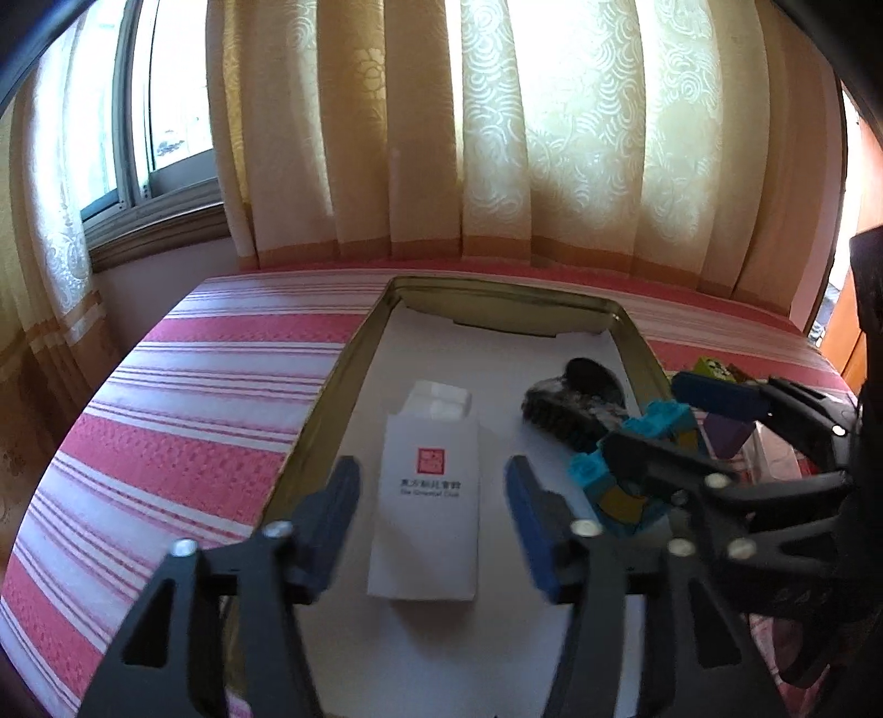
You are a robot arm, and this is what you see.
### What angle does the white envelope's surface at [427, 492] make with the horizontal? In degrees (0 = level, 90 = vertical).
10°.

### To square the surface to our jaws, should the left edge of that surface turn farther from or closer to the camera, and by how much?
Turn it 1° closer to the camera.

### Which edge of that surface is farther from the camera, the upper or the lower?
The upper edge.

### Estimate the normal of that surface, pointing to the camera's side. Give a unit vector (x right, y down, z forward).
(0.01, -0.68, -0.73)

